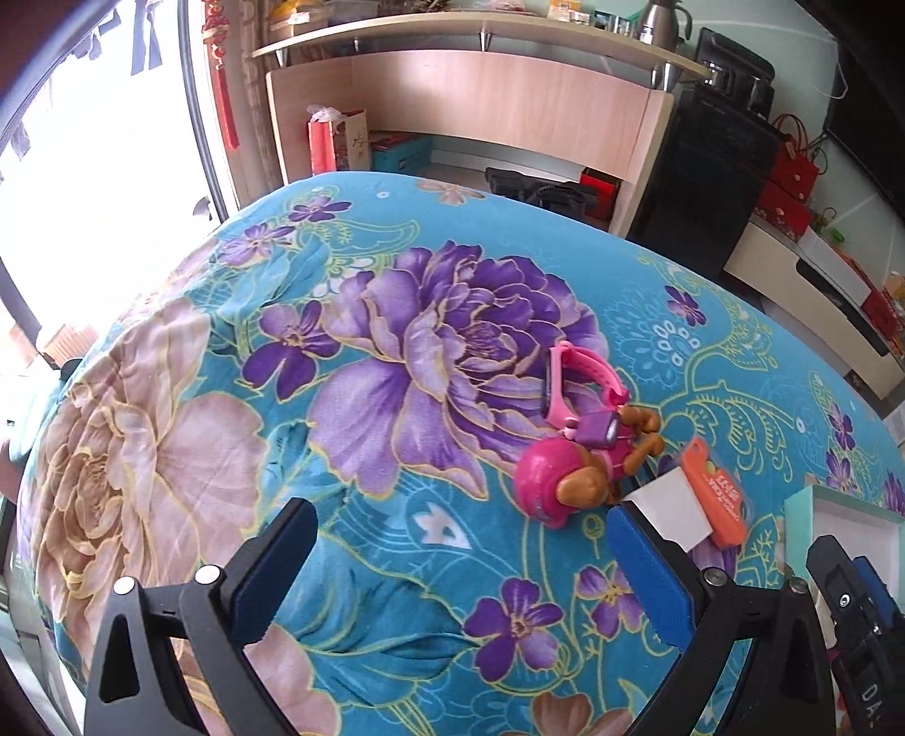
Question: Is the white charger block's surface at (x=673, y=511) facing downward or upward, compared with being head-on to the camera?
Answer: upward

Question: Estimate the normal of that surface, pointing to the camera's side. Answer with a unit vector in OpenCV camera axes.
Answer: x=0.05, y=-0.62, z=-0.78

